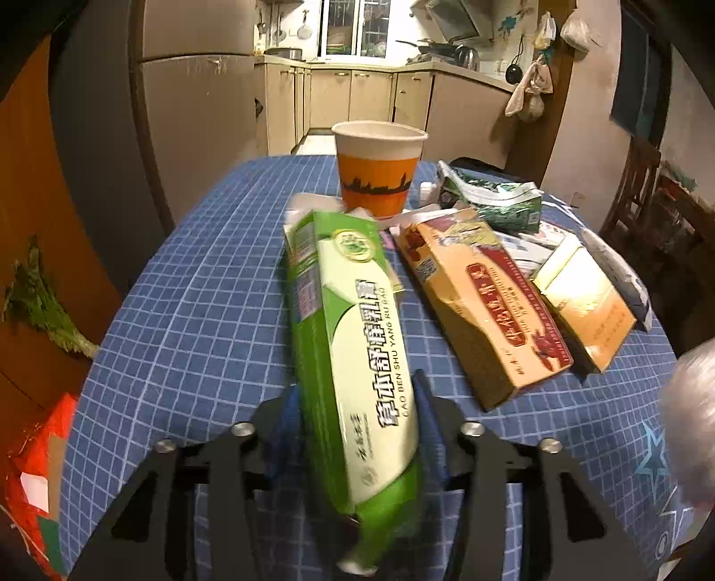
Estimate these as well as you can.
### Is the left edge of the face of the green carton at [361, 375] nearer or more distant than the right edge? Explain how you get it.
Normal (right, down, forward): (0.37, -0.56, -0.74)
Result: nearer

